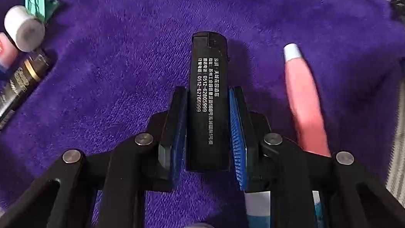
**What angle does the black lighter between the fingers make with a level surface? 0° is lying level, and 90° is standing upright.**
2°

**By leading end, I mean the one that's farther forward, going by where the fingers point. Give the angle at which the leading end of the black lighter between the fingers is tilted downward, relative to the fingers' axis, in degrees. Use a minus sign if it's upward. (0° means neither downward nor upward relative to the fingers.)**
-45

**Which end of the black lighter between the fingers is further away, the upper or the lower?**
upper

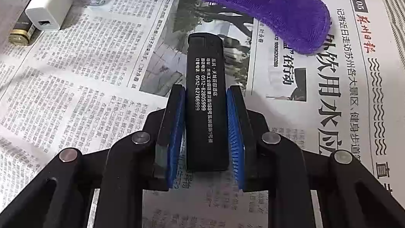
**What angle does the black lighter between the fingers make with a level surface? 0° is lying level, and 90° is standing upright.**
2°

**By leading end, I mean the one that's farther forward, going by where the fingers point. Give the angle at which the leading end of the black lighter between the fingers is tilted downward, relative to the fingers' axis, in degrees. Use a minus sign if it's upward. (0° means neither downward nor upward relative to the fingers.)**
-37

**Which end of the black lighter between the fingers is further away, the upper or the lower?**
upper

